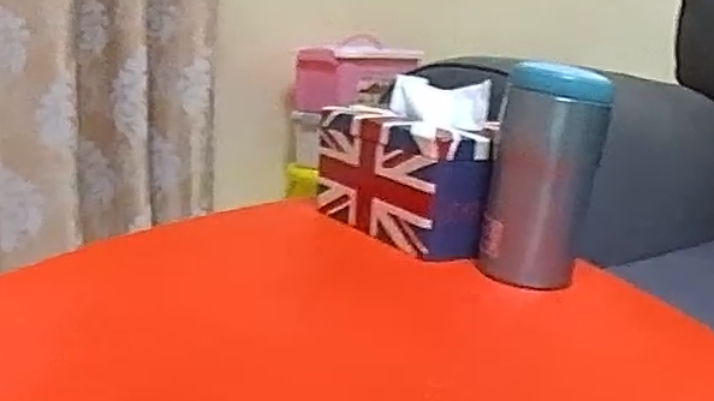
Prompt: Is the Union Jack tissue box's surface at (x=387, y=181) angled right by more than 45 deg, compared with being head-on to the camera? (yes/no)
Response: no

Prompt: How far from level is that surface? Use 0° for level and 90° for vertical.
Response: 89 deg

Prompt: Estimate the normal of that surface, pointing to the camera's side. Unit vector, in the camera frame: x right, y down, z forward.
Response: (-0.85, 0.10, -0.51)

